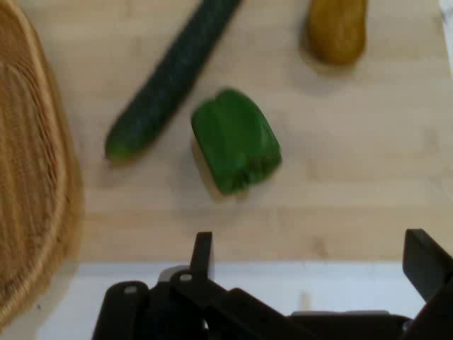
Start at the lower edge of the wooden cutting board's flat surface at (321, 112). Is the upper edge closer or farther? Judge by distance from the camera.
Farther.
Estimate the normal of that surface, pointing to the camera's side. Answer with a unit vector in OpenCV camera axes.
x=-0.13, y=-0.28, z=-0.95
